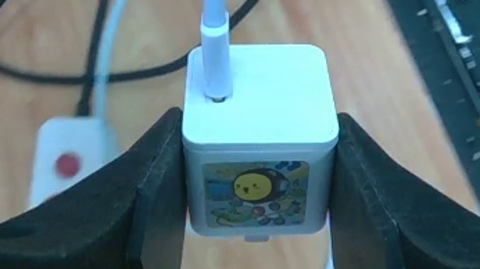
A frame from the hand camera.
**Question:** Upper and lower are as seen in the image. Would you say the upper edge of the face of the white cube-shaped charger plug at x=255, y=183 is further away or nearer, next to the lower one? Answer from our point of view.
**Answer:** nearer

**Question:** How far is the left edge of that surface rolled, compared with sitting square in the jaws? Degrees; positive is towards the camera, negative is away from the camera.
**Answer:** 2

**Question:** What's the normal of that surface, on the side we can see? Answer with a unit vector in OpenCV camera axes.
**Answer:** x=-0.02, y=0.69, z=-0.72

